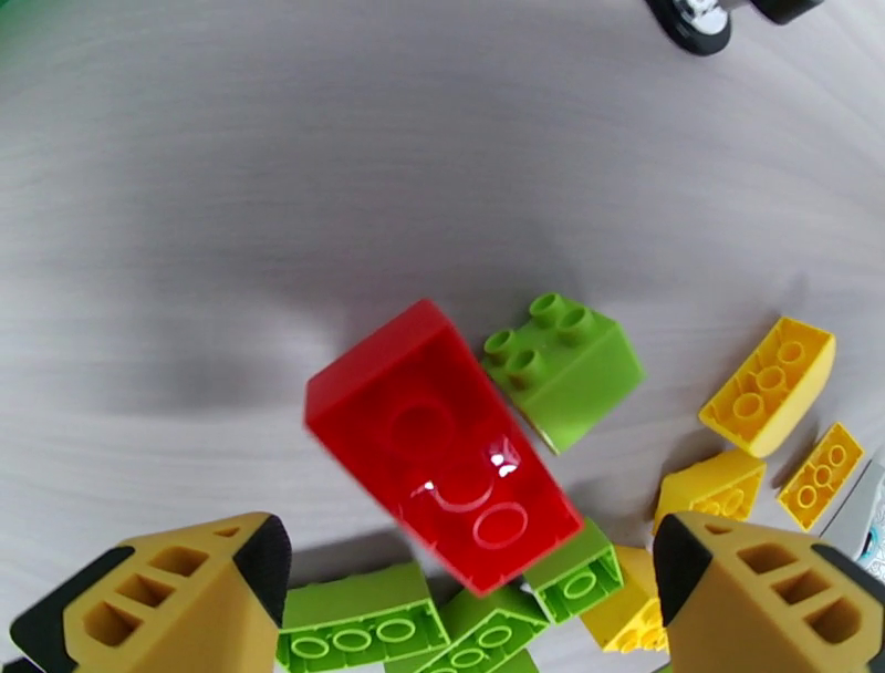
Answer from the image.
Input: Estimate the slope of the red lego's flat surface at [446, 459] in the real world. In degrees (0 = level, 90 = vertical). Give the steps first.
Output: Normal (right, down, forward): [0.26, 0.25, -0.93]
Up: [0.26, 0.26, -0.93]
Result: 1°
